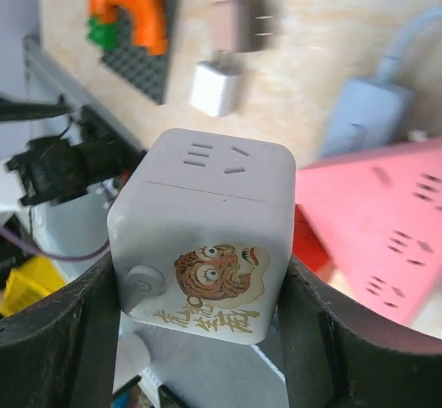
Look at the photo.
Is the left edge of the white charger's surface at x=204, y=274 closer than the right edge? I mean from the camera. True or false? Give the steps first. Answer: Normal (right, down, forward): [-0.12, 0.54, -0.83]
Result: False.
